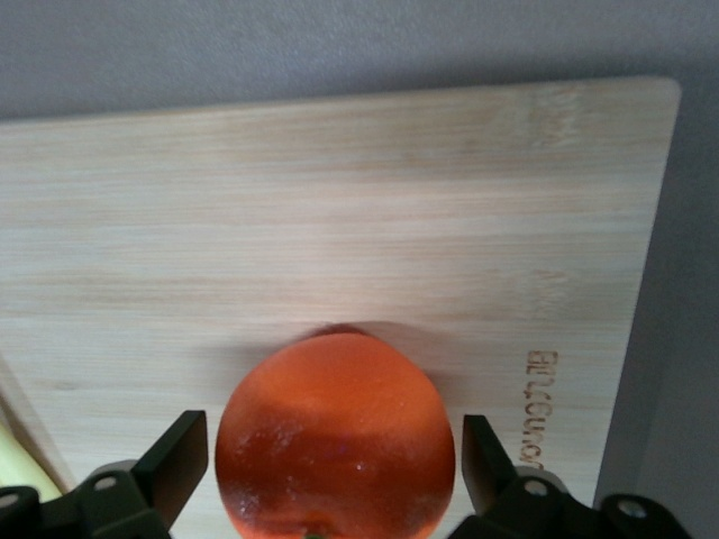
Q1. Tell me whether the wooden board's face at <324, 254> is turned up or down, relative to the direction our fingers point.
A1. Down.

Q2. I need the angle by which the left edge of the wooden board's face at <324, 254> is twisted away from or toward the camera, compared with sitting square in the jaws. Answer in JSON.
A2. {"direction": "away", "degrees": 8}

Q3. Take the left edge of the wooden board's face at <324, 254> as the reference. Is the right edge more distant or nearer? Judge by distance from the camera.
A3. Nearer.

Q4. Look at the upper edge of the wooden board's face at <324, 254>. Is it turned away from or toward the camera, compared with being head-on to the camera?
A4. Toward.

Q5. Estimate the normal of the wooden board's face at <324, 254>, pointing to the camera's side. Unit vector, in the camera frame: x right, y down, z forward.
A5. [-0.14, 0.40, -0.91]

